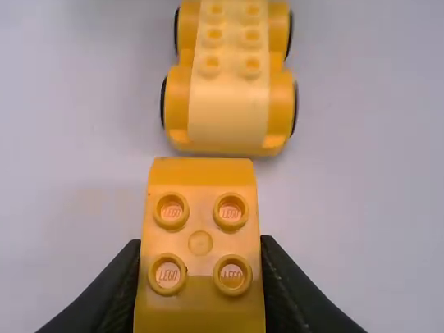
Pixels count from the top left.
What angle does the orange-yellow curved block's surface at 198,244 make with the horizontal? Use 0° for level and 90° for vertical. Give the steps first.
Normal (right, down, forward): (0.04, -0.39, -0.92)
Up: (0.02, -0.40, -0.92)
Result: 1°
